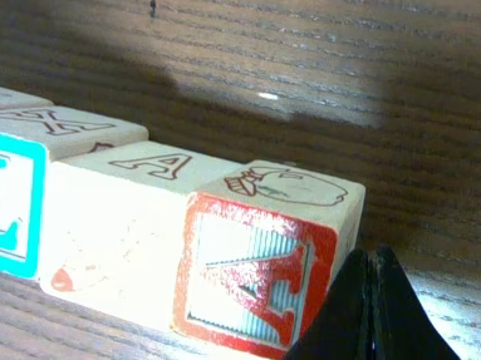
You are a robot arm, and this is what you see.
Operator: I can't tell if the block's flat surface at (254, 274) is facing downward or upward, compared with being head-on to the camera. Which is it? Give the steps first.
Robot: Normal (right, down, forward): x=-0.41, y=0.21, z=-0.89
Result: down
